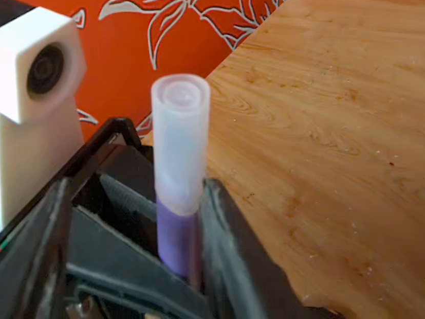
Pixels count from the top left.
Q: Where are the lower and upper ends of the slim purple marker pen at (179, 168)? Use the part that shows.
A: (177, 285) and (181, 74)
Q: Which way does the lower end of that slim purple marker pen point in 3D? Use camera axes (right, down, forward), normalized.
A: (-0.08, 0.69, 0.72)
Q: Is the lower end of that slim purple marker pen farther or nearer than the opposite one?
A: Farther
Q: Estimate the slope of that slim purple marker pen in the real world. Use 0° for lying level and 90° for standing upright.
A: 60 degrees
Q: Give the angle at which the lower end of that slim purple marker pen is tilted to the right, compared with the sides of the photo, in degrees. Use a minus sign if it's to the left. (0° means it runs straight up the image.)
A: -1
